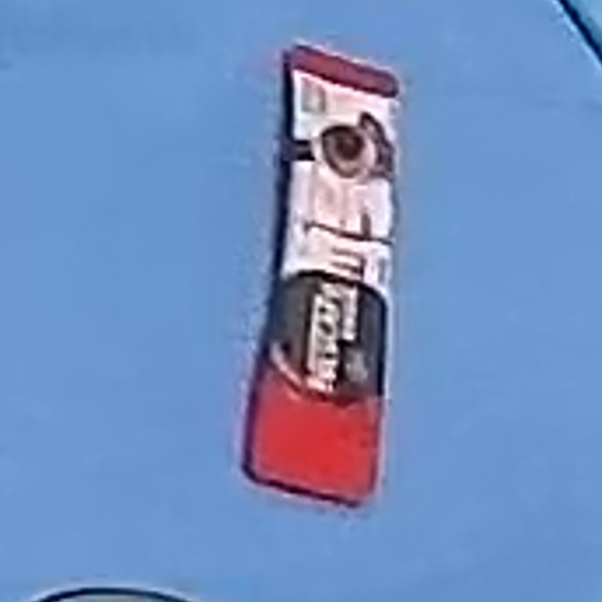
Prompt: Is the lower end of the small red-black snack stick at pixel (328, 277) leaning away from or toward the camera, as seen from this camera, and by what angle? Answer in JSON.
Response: {"direction": "toward", "degrees": 40}

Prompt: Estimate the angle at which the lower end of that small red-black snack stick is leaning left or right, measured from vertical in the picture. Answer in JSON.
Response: {"direction": "left", "degrees": 6}

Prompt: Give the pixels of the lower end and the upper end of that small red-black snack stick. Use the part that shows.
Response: (302, 506) and (347, 48)

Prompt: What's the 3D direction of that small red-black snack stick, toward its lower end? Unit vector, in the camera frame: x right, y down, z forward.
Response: (-0.07, 0.77, -0.63)

